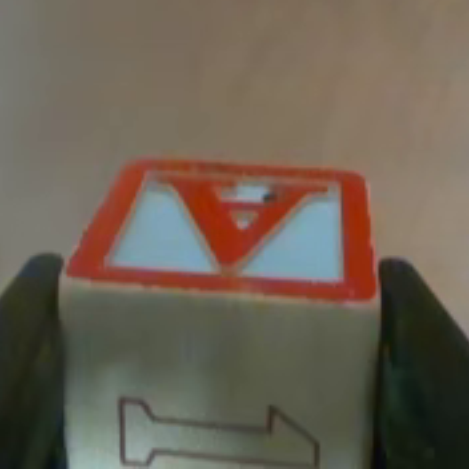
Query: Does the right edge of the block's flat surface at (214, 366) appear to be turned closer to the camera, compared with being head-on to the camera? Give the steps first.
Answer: Normal (right, down, forward): (-0.12, 0.52, -0.85)
Result: yes
